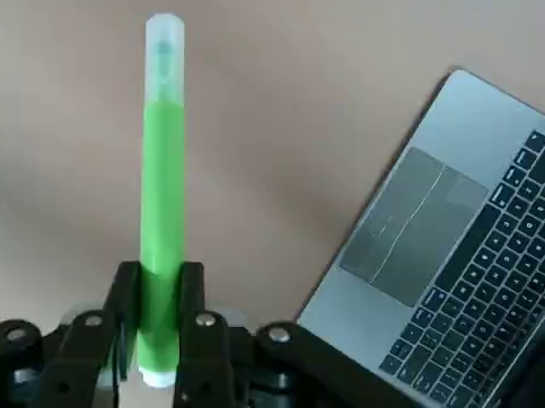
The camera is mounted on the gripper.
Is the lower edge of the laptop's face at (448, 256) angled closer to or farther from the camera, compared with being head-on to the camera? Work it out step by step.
Normal (right, down, forward): (0.11, 0.21, -0.97)
Result: farther
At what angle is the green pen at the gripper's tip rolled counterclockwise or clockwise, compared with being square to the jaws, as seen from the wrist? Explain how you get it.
Ends: upper (167, 14); lower (156, 387)
Axis, lower to upper (right, down, forward): (0.02, -1.00, -0.04)
Fingers: (-0.17, -0.26, 0.95)
Result: 1° CW
